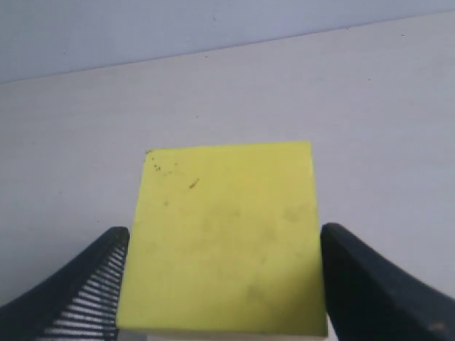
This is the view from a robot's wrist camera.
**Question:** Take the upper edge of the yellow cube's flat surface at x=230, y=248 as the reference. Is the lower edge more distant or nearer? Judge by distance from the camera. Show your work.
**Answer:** Normal (right, down, forward): [-0.18, -0.48, -0.86]
Result: nearer

